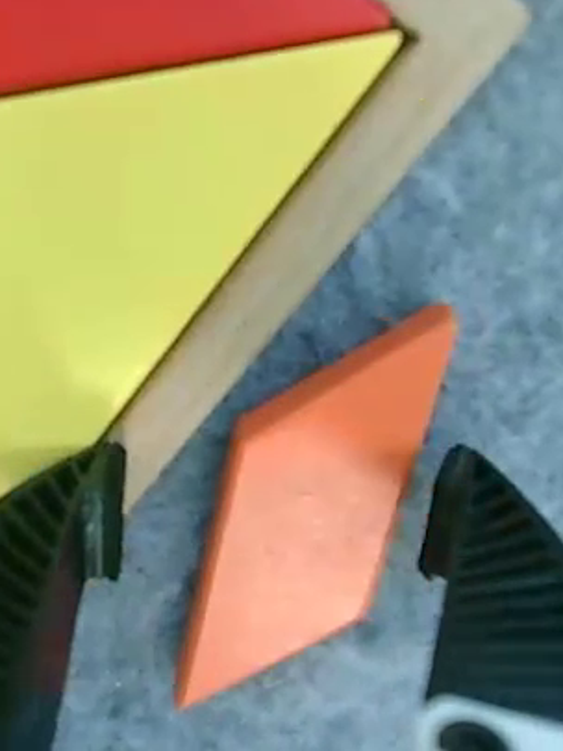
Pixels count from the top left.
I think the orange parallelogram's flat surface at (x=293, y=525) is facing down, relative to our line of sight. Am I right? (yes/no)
Yes.
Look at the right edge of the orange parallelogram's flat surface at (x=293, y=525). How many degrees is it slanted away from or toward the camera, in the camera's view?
11° away from the camera.
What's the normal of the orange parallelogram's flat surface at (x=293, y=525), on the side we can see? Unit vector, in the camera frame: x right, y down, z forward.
(0.14, 0.45, -0.88)
